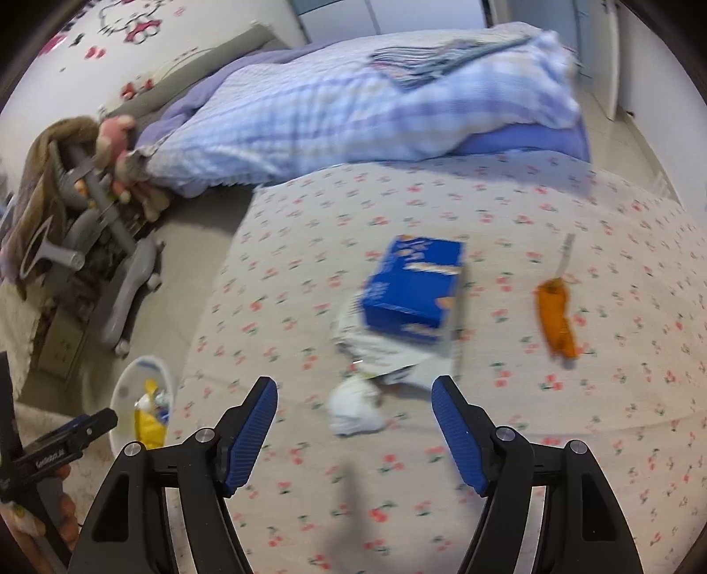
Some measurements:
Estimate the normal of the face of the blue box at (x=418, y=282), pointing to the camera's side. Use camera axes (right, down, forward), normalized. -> x=-0.16, y=-0.75, z=-0.64
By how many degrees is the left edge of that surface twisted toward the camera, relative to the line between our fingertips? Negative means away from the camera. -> -9
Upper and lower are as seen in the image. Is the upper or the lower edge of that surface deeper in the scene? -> Upper
